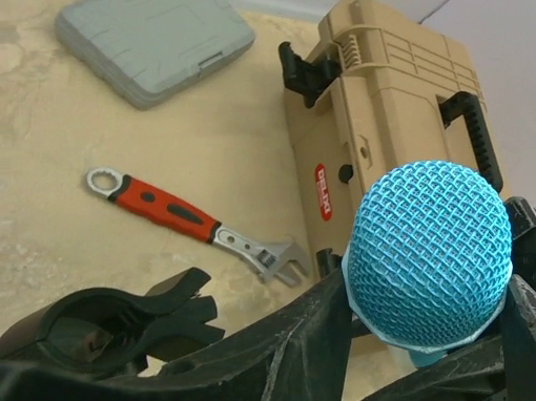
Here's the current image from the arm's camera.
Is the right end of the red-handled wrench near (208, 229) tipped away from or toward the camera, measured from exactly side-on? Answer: Away.
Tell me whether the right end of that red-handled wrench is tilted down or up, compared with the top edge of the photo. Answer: Down.
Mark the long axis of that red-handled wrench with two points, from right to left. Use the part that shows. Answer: (308, 276) and (88, 173)
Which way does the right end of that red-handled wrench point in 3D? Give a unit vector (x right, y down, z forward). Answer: (0.84, 0.49, 0.23)
